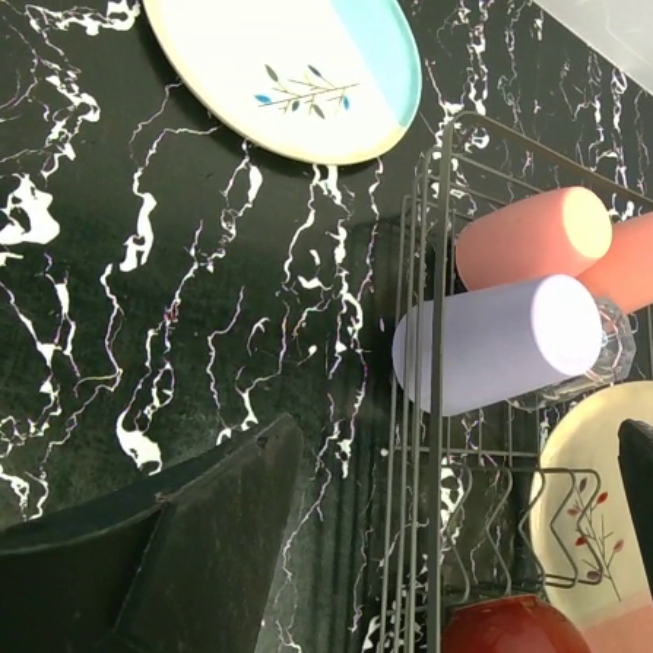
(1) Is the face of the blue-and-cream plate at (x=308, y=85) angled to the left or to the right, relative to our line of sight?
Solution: right
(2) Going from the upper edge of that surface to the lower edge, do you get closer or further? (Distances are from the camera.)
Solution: closer
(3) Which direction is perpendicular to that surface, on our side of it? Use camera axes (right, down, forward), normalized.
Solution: (0.37, -0.23, -0.90)
